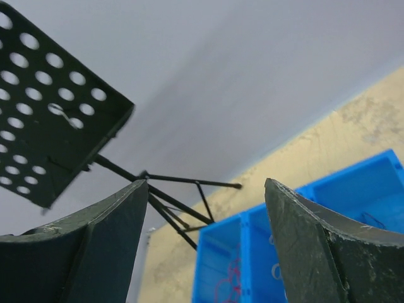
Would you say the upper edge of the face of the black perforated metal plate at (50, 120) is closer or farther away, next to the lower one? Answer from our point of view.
Closer.
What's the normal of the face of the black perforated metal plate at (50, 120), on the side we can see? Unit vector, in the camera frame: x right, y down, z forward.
[-0.04, 0.56, -0.83]
